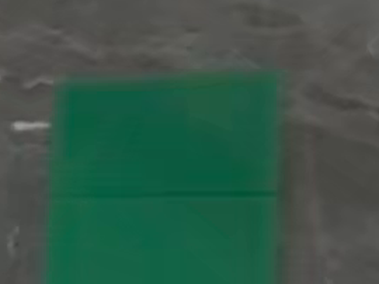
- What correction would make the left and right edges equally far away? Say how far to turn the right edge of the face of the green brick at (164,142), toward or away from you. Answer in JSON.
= {"turn": "toward", "degrees": 9}
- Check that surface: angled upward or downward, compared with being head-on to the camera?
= up
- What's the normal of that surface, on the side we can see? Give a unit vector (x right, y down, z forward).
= (0.17, -0.41, -0.90)
